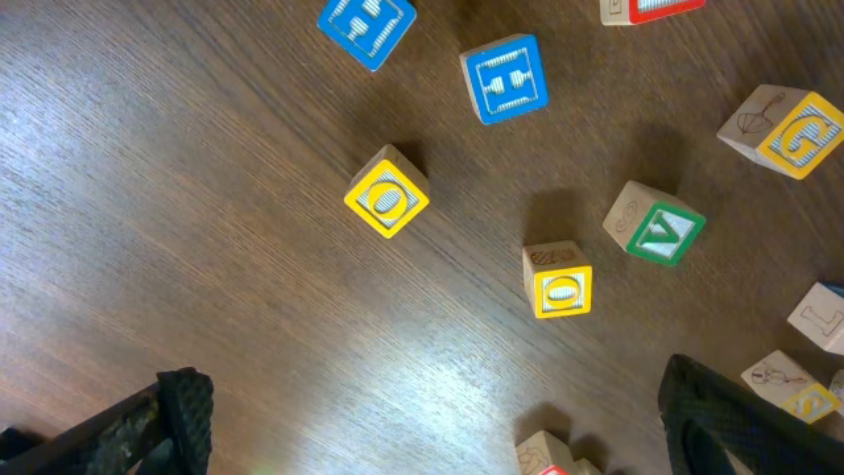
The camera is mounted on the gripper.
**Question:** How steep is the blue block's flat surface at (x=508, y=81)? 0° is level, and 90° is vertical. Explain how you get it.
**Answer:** Normal (right, down, forward): [-0.01, 0.42, -0.91]
Up: [0.00, 0.43, -0.90]
Result: 1°

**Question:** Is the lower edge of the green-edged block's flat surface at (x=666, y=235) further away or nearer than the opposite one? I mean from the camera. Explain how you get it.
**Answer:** Normal (right, down, forward): [0.00, 0.44, -0.90]
Result: further away

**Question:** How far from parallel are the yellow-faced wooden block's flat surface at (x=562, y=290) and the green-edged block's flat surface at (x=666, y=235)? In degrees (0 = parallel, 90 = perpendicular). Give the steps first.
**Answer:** Normal (right, down, forward): [0.01, 0.45, -0.89]
Other normal: [0.00, 0.44, -0.90]
Result: 1°

